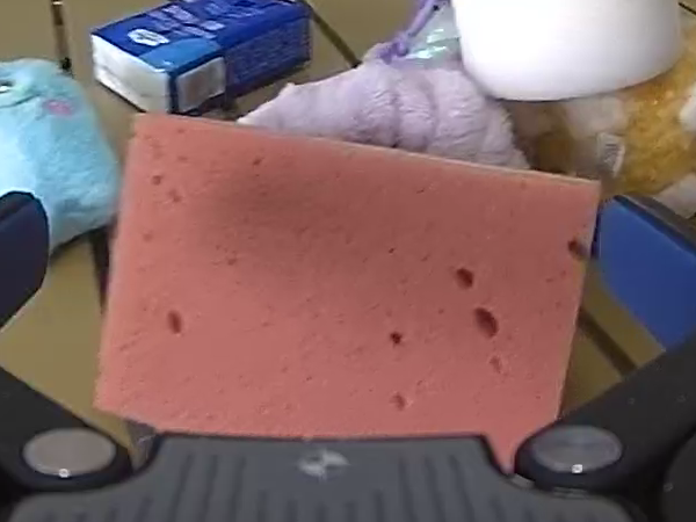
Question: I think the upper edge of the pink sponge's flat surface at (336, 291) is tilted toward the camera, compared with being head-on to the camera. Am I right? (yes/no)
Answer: yes

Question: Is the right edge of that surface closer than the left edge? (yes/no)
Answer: yes

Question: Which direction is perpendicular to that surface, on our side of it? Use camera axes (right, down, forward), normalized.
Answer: (-0.27, 0.14, -0.95)

